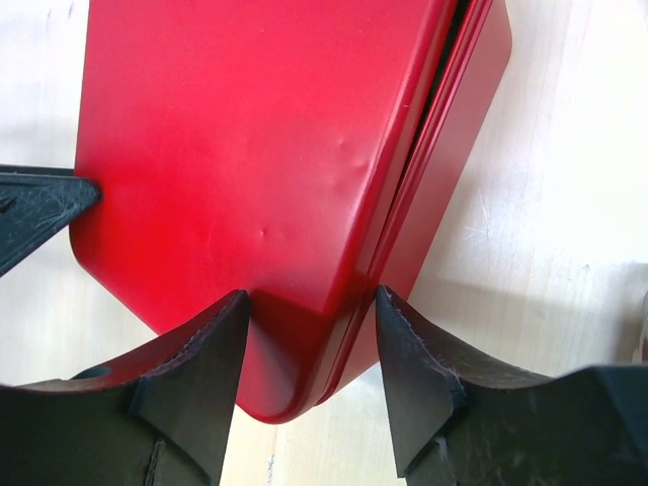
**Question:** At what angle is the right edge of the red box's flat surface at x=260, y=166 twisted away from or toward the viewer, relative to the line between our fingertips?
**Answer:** Toward by 33 degrees

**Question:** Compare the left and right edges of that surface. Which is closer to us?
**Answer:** Right

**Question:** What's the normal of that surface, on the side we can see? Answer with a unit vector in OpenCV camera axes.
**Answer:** [-0.55, 0.03, -0.83]

